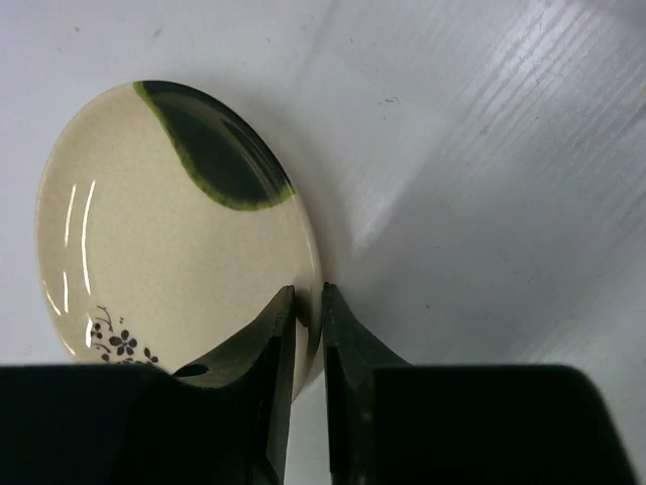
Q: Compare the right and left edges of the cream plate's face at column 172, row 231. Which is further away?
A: the left edge
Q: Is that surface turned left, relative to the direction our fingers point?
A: yes
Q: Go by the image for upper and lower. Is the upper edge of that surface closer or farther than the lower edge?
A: closer
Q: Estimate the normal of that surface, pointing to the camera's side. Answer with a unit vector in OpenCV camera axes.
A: [-0.35, 0.17, -0.92]
